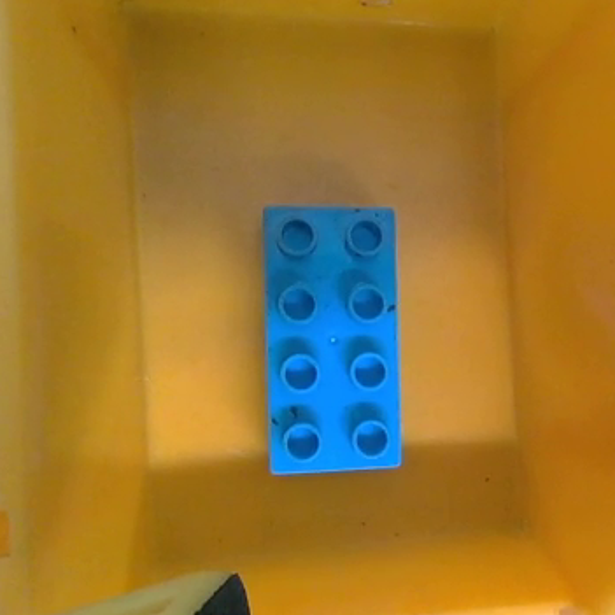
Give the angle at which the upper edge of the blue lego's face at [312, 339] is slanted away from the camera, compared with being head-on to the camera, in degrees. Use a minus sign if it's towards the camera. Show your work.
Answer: Normal (right, down, forward): x=-0.01, y=-0.04, z=-1.00
Result: 0
